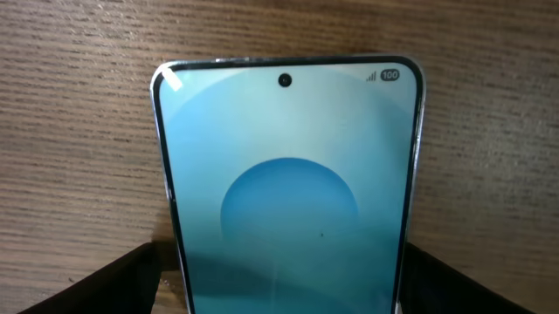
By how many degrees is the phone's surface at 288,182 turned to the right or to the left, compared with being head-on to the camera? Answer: to the right by 2°
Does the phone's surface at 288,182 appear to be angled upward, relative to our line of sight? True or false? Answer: false
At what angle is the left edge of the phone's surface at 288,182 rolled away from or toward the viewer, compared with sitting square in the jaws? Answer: 0°
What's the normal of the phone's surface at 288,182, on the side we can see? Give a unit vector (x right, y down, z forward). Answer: [0.00, 0.29, -0.96]
